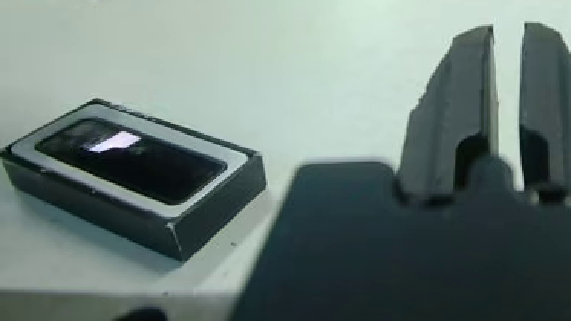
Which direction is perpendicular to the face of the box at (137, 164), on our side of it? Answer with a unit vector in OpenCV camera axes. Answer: (-0.17, -0.73, -0.66)
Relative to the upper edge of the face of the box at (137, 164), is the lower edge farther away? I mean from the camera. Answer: no
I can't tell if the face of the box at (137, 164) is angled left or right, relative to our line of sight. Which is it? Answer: left
